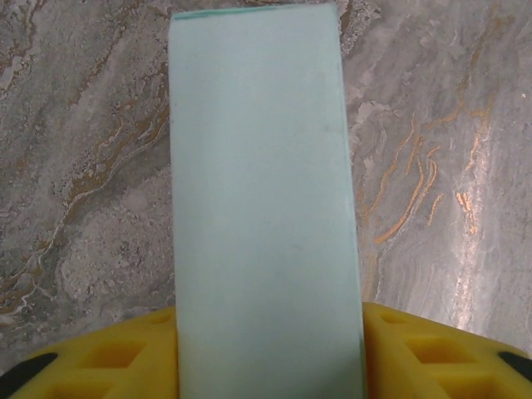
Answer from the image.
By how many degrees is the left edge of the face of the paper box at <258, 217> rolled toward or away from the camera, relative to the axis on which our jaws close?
2° away

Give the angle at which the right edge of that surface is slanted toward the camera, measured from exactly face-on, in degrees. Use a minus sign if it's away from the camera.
5

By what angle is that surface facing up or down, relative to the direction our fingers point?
29° up

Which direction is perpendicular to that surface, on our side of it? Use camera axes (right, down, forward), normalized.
x=-0.07, y=-0.07, z=-1.00

